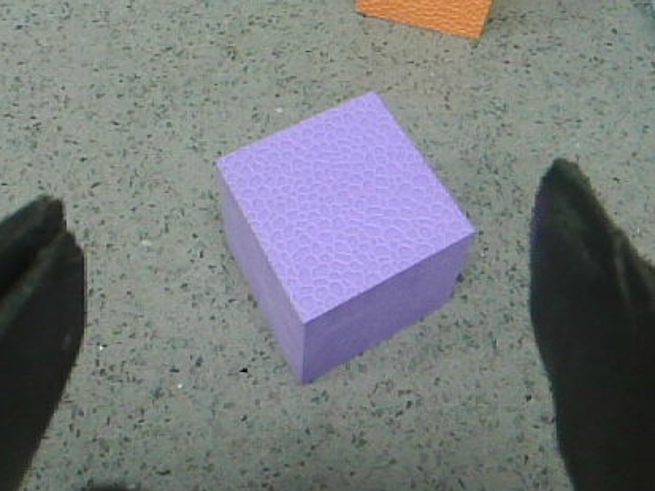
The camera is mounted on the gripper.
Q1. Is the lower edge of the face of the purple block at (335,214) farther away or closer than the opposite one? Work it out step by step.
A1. Normal (right, down, forward): x=0.04, y=-0.42, z=-0.91
Result: Closer

